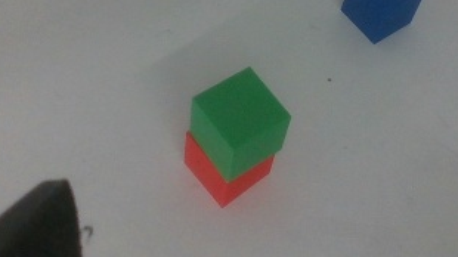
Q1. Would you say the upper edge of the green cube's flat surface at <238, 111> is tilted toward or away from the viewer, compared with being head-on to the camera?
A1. Away

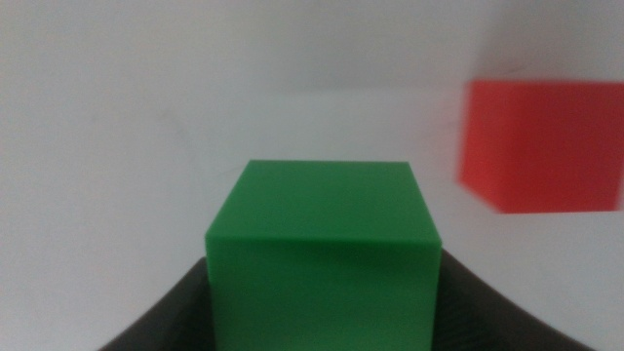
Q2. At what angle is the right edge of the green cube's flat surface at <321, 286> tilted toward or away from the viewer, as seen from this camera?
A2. Away by 1 deg

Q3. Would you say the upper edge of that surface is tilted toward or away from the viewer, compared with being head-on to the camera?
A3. Toward

